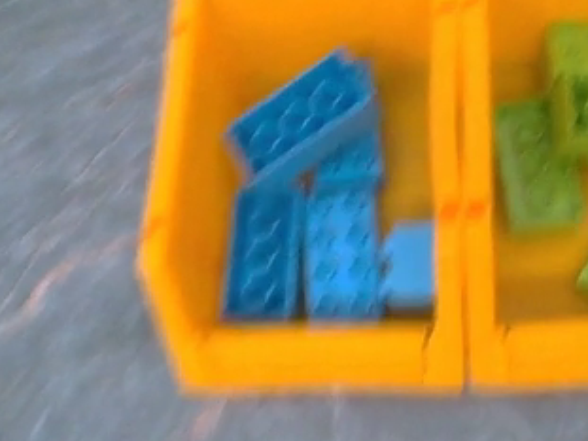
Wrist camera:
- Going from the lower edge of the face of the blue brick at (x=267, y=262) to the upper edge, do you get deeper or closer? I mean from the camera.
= deeper
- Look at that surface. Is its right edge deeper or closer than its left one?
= closer
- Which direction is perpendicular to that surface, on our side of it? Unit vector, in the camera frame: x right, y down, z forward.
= x=-0.14, y=-0.42, z=-0.90
